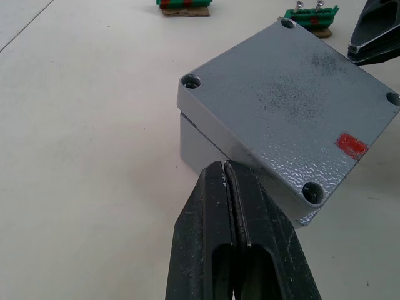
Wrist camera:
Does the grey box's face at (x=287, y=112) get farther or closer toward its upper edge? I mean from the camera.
farther
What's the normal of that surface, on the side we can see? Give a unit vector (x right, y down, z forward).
x=0.15, y=-0.48, z=-0.86
